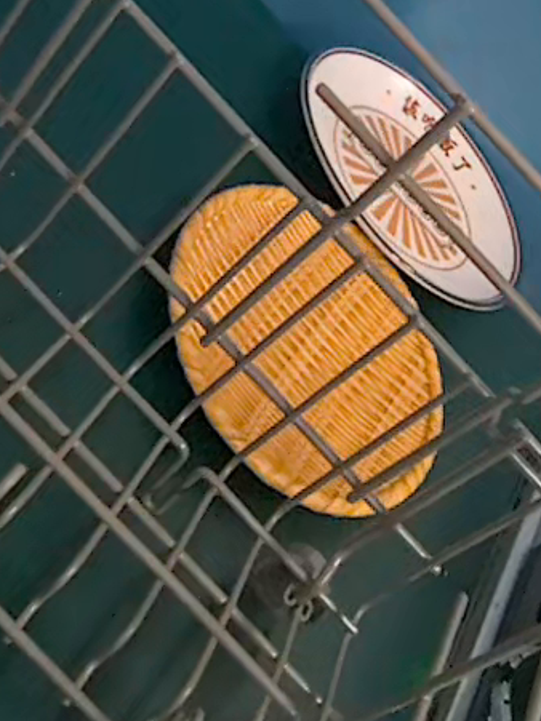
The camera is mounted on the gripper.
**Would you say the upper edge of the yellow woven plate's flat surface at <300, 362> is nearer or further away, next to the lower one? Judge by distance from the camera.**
Further away

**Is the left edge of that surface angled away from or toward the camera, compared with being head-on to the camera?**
Toward

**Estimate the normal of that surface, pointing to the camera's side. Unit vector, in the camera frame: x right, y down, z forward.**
[0.59, -0.42, -0.69]

